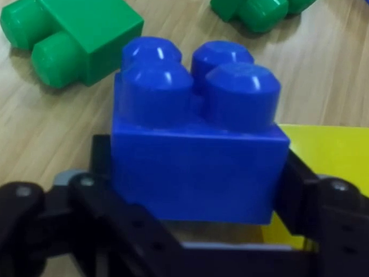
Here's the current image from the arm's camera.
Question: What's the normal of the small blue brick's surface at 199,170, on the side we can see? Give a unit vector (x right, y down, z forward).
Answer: (0.14, 0.46, -0.88)

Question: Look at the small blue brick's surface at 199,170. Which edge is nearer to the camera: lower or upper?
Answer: the upper edge

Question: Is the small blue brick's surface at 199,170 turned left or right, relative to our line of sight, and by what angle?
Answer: 12 deg right

